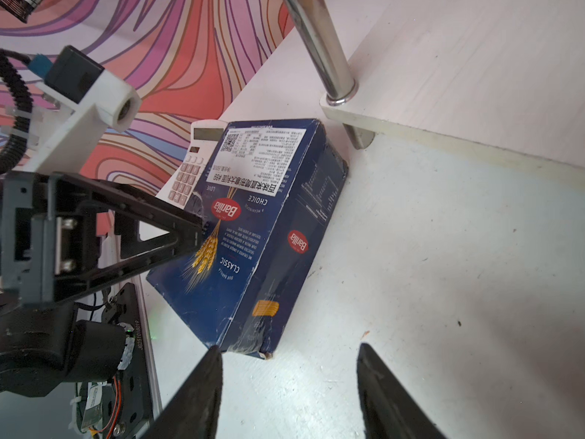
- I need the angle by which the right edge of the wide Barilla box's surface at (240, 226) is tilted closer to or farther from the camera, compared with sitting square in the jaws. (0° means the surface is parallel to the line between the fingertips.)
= closer by 29 deg
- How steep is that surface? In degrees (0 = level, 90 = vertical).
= 2 deg
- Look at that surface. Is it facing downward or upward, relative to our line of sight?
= up
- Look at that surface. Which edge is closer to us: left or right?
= right
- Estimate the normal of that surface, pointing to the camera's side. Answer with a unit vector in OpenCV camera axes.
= [-0.48, -0.41, -0.78]
